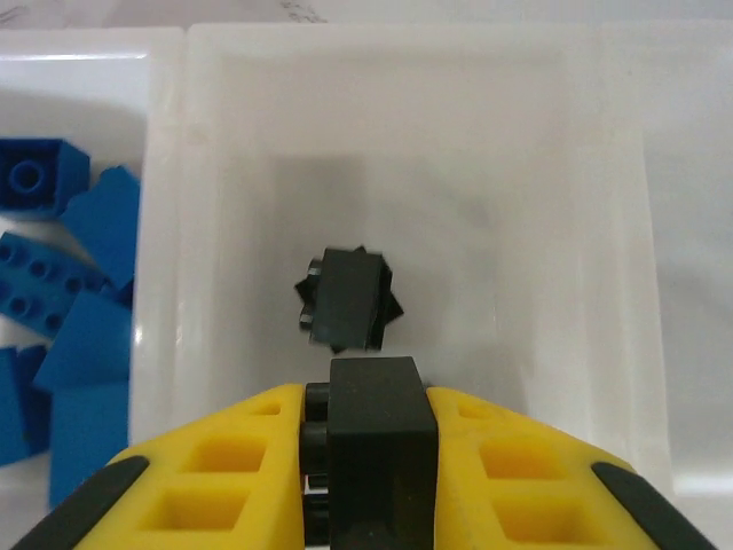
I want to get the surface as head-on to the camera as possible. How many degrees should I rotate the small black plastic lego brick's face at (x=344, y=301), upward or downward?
Turn it 5 deg down
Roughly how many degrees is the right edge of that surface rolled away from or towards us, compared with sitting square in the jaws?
9 deg towards
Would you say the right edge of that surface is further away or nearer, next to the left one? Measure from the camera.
Nearer
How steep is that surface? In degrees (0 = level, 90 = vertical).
10 deg
